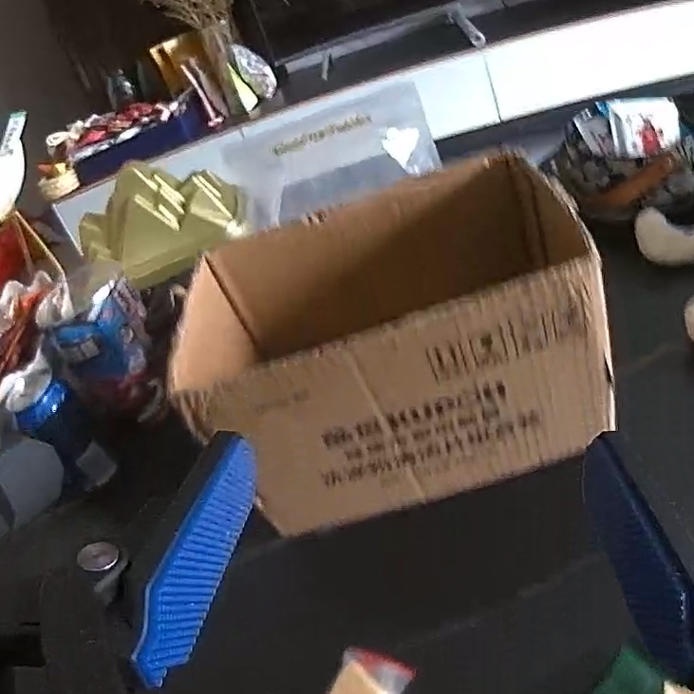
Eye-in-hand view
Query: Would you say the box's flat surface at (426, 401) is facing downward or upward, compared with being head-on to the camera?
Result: down
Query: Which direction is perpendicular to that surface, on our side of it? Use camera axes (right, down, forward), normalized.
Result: (0.05, 0.66, -0.75)
